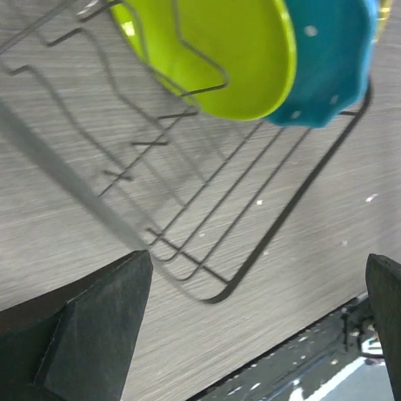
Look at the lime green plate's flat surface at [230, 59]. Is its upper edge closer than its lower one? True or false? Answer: true
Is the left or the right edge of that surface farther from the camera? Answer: left
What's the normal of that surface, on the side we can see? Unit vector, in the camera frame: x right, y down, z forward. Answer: [-0.52, 0.71, -0.48]
